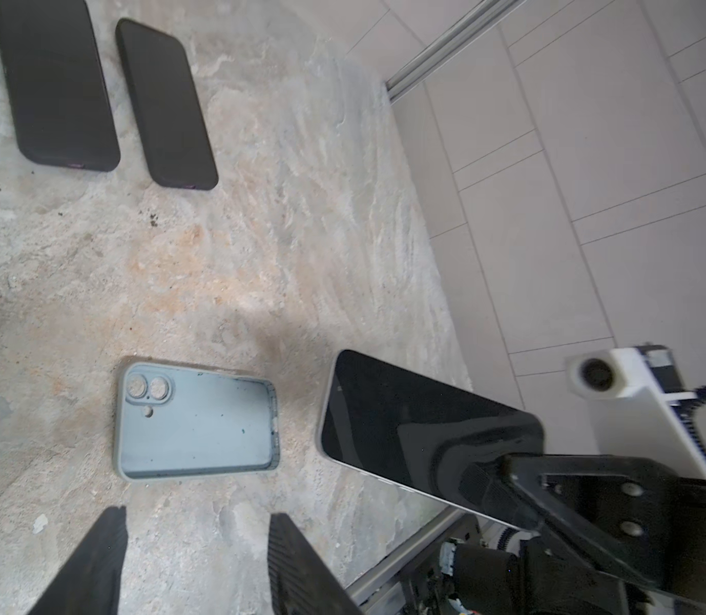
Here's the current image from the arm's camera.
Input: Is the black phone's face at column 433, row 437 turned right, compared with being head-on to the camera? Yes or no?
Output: Yes
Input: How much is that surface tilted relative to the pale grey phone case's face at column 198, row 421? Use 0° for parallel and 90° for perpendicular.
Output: 32°
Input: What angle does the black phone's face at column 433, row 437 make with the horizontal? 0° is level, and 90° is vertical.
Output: 31°
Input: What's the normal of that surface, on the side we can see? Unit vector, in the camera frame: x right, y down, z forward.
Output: (0.45, -0.26, -0.86)
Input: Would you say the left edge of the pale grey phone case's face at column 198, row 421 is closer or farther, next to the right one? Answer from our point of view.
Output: Closer
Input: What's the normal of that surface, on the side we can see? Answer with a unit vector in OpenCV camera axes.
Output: (0.83, -0.29, -0.47)
